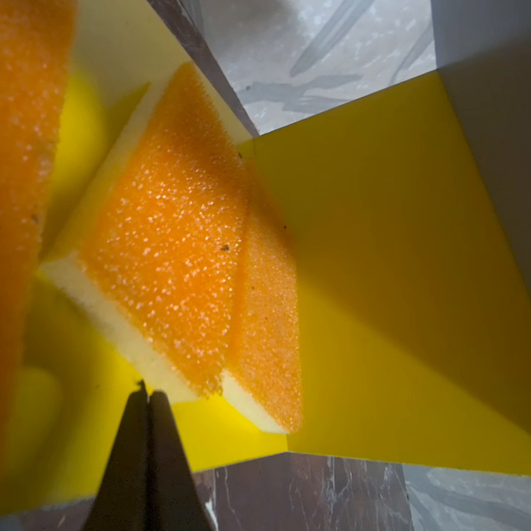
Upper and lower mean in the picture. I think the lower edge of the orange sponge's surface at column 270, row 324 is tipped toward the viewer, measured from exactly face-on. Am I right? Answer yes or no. yes
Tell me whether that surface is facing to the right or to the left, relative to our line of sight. to the right
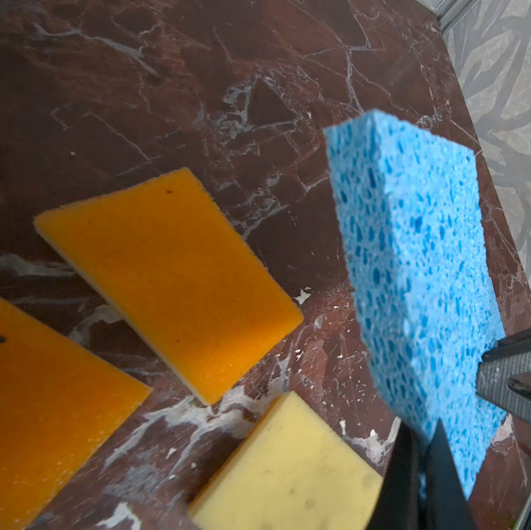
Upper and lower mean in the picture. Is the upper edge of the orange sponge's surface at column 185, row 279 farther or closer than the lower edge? farther
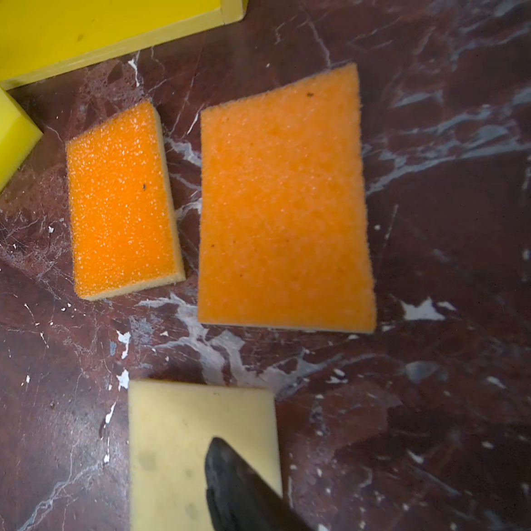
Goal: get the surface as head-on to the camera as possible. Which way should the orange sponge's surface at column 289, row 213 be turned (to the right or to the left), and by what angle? turn it 1 degree to the right
